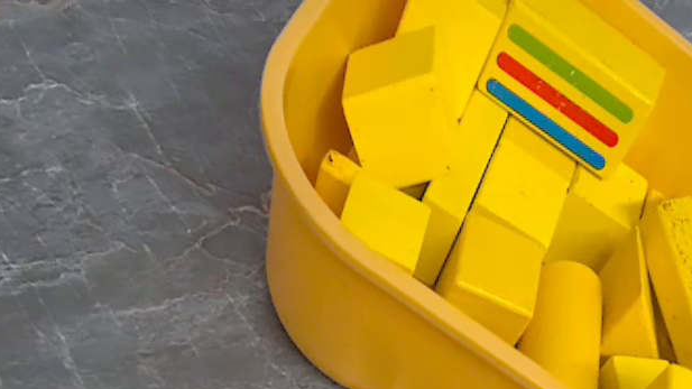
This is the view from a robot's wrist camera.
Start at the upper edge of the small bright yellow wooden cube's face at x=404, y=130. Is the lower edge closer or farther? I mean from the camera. Farther
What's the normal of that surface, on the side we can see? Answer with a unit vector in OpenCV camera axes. [-0.03, 0.42, -0.91]
